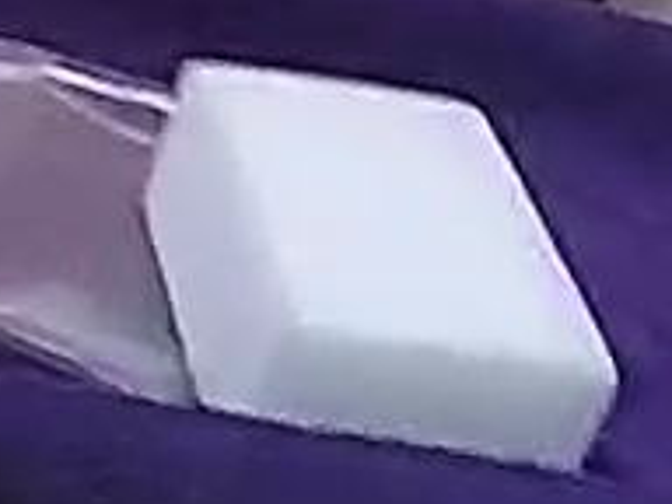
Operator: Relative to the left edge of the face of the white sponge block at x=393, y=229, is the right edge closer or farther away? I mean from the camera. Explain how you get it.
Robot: Normal (right, down, forward): x=0.29, y=-0.82, z=-0.49
Result: Farther away
